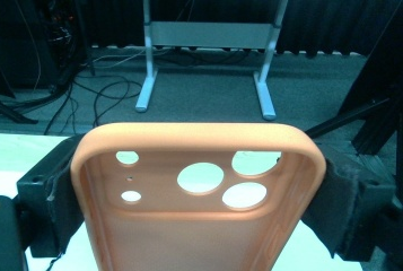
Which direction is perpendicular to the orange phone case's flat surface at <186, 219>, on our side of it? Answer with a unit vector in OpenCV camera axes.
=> (0.13, 0.48, -0.87)
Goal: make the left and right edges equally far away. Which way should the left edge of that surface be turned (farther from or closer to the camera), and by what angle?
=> Turn it 6 deg farther from the camera.
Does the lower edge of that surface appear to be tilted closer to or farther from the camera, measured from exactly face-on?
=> Farther from the camera.
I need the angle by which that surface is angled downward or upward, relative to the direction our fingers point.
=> 11 deg downward.
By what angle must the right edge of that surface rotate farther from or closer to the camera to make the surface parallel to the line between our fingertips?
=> 0 deg.
